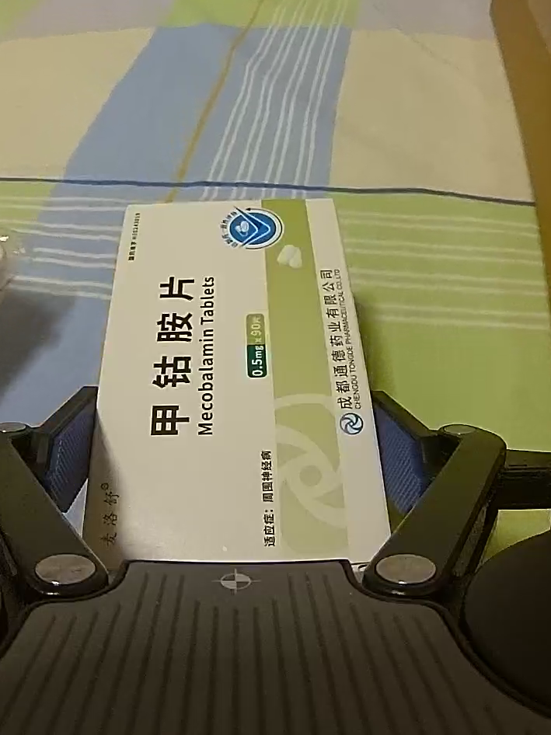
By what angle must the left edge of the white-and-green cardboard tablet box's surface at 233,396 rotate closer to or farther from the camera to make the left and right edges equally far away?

Turn it 3 degrees closer to the camera.

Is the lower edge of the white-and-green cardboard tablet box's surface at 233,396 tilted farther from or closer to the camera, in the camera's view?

Closer to the camera.

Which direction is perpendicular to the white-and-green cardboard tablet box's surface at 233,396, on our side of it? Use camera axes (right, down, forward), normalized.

(0.01, -0.51, -0.86)

